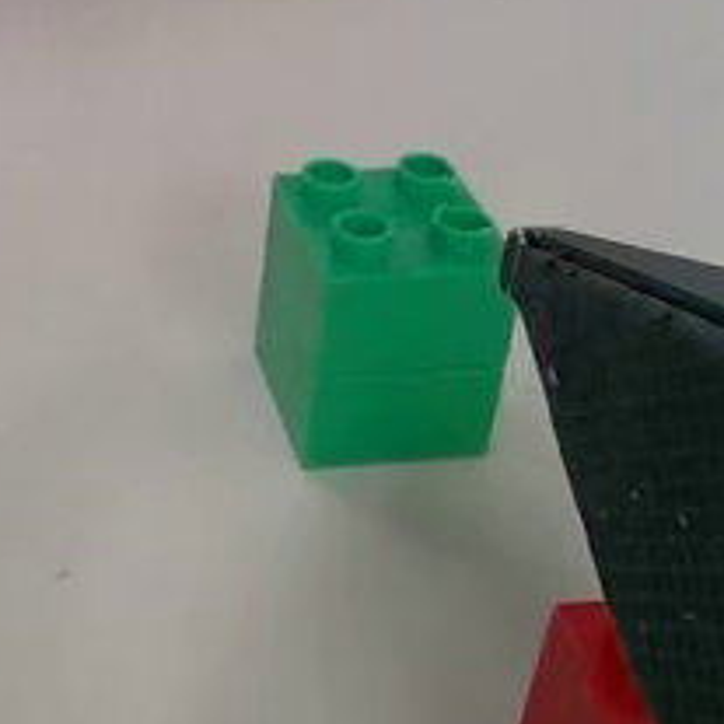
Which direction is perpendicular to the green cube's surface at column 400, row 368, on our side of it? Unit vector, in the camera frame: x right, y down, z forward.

x=0.26, y=0.58, z=-0.77

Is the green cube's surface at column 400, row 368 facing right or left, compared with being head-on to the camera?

right

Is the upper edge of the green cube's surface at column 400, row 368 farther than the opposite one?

nope

